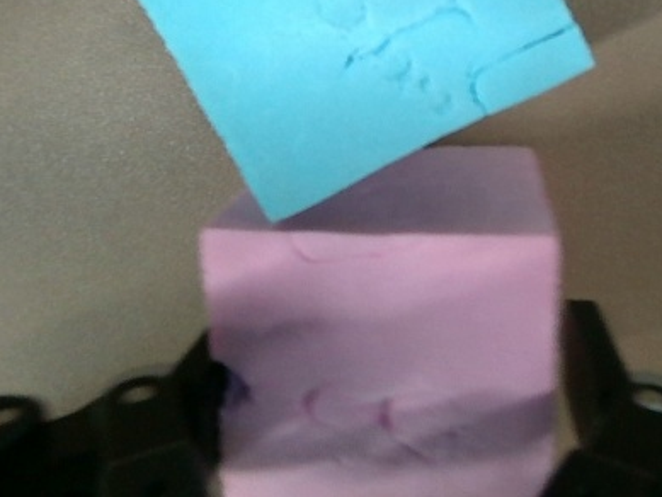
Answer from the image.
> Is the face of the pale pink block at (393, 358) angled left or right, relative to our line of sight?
left
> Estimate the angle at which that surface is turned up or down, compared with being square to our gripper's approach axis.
down by 6 degrees
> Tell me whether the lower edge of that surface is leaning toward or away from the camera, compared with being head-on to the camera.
away from the camera
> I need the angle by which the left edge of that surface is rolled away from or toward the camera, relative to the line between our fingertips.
away from the camera by 4 degrees
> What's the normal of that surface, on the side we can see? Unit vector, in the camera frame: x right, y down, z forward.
[-0.23, 0.41, -0.88]
